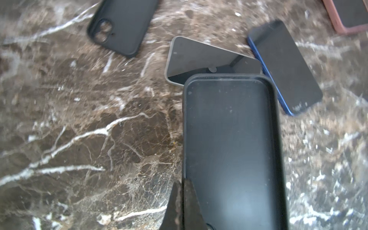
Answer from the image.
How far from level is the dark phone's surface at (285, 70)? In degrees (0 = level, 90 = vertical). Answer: 1 degree
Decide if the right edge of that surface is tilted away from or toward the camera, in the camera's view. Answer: away
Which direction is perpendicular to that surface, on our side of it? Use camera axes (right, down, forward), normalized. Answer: (0.10, -0.13, -0.99)
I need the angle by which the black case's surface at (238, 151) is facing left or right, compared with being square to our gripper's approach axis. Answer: 0 degrees
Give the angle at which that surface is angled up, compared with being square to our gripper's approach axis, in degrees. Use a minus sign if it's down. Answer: 35
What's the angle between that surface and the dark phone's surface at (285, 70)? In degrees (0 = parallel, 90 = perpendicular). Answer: 4 degrees
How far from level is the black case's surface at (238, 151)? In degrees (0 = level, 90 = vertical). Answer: 5 degrees
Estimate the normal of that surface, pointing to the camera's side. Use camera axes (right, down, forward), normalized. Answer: (0.03, -0.14, -0.99)
